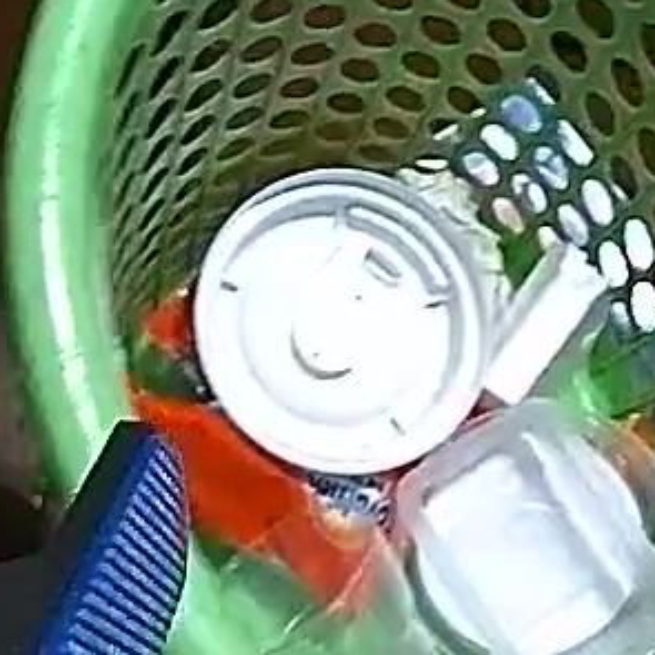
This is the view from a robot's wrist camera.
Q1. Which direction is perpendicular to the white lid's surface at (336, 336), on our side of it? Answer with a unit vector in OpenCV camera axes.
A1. x=0.34, y=-0.26, z=-0.90

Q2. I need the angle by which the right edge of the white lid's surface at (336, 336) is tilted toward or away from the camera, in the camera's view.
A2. Away by 21°

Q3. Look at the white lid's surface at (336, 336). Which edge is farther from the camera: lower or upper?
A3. Upper

